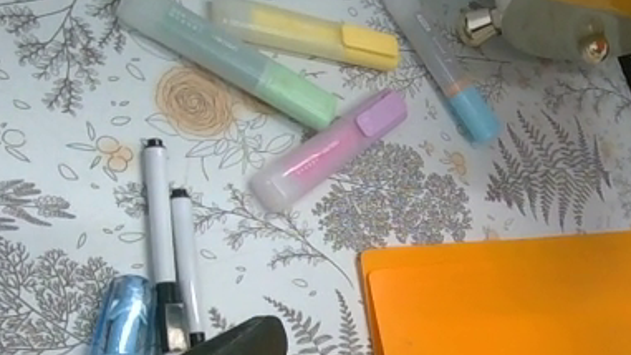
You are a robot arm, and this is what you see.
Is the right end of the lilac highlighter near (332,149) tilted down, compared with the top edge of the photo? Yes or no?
no
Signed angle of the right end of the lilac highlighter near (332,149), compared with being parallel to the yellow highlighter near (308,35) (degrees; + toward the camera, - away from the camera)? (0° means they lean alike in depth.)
-9
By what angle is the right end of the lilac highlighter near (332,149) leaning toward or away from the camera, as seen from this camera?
34 deg away from the camera
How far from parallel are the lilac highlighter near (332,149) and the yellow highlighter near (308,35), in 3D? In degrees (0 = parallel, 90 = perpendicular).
37 deg
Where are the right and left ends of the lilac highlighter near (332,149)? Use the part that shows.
(404,99) and (258,199)
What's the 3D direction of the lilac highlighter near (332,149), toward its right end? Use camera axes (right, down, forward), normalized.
x=0.69, y=-0.51, z=0.51
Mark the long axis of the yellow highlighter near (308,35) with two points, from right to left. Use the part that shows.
(399,56) and (209,13)
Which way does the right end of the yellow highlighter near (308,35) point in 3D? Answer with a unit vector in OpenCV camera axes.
x=0.92, y=0.07, z=0.40
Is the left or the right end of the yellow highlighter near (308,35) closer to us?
the left end
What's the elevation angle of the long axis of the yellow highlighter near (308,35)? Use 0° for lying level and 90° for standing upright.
4 deg
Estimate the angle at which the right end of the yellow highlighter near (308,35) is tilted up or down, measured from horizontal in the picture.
13 deg down
